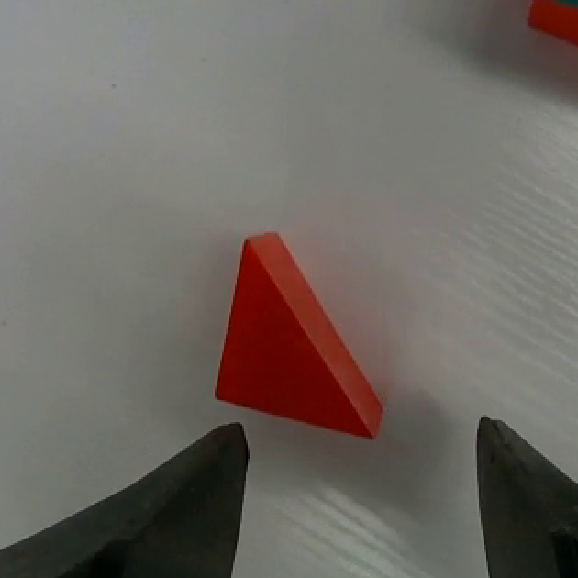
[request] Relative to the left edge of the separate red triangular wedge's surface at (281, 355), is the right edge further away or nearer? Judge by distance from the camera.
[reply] Nearer
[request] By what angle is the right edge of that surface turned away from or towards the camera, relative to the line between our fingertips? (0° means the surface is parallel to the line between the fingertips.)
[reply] Towards the camera by 4°
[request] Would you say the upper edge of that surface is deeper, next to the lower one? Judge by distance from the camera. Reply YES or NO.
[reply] NO
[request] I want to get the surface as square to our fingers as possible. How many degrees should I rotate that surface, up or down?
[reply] Turn it down by 38°
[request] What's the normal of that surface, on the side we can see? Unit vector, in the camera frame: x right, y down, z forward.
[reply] [-0.20, 0.13, -0.97]
